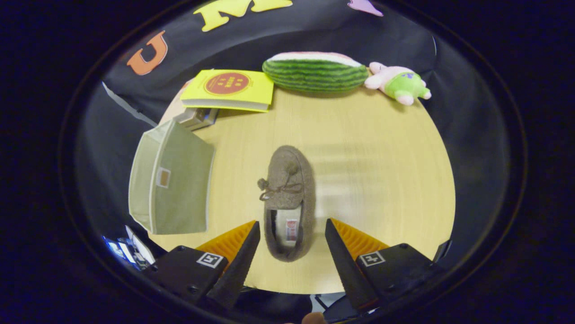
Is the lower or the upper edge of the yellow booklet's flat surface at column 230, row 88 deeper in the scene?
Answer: the upper edge
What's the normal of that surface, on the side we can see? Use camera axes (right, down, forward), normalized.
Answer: [0.29, -0.31, -0.91]
